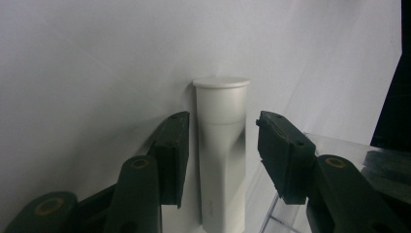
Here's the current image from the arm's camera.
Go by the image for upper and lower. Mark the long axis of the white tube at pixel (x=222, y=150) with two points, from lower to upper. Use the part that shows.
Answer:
(x=224, y=232) and (x=220, y=77)
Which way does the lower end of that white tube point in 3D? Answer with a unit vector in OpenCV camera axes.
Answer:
(0.05, 0.95, 0.30)
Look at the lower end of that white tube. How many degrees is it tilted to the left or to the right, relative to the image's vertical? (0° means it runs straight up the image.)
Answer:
2° right
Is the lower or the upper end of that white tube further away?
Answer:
lower
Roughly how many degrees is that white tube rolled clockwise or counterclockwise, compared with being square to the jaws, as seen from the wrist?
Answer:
3° CCW
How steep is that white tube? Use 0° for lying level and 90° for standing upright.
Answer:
3°
